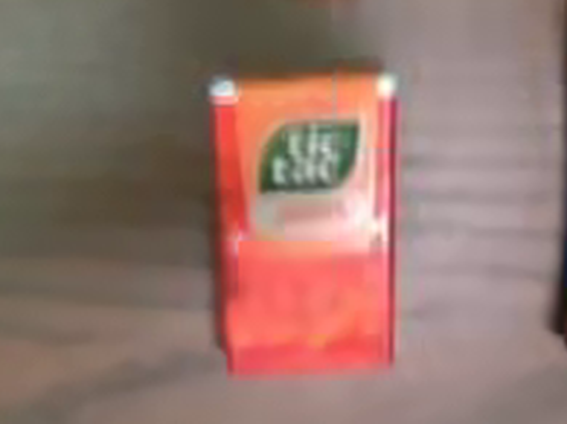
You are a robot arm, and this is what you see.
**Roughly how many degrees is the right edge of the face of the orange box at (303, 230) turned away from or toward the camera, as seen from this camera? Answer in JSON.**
{"direction": "away", "degrees": 7}

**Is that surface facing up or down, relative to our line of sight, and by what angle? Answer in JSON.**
{"direction": "down", "degrees": 16}

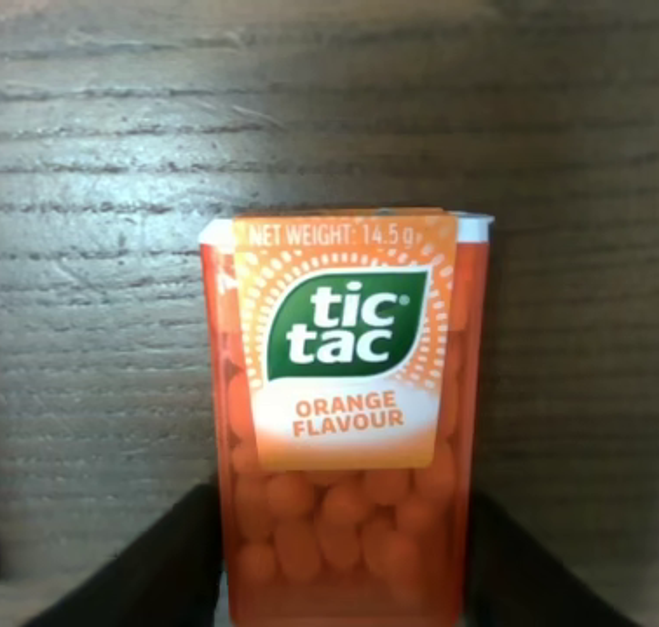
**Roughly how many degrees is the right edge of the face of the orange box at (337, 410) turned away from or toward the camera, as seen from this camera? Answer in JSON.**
{"direction": "away", "degrees": 2}

